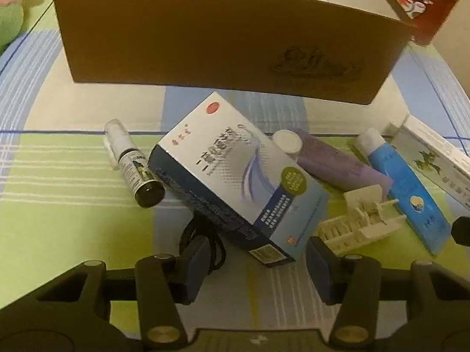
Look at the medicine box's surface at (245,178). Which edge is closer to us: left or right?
The left edge.

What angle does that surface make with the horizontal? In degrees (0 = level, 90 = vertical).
17 deg.

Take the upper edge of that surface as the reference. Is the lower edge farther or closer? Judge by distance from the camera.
Closer.

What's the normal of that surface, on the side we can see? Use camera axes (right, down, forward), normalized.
[0.39, -0.35, -0.85]

